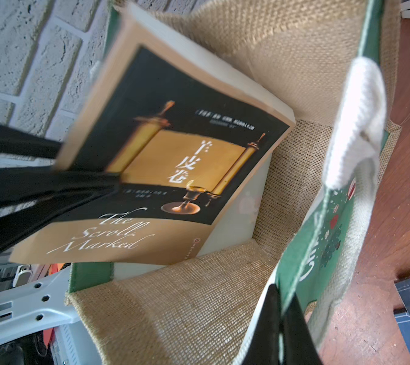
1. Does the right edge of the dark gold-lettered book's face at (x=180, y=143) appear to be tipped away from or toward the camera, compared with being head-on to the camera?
Away.
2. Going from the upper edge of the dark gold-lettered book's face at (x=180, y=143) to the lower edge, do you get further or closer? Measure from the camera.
Further.
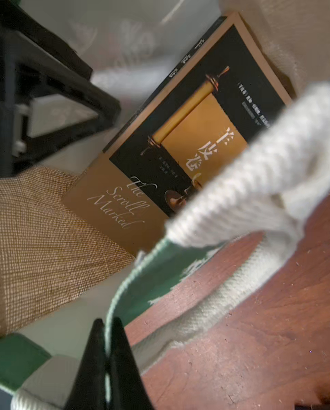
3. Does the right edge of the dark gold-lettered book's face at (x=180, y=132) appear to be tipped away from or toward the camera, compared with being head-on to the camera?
Away.
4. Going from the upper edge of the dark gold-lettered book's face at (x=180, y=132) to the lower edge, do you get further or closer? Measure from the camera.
Further.
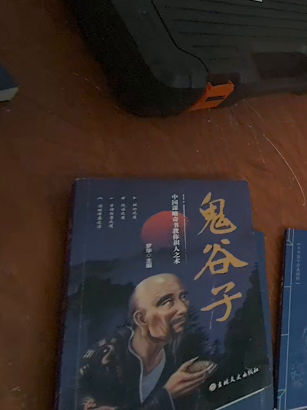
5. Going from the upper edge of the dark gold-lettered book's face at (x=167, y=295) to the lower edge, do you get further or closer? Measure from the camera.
Closer.
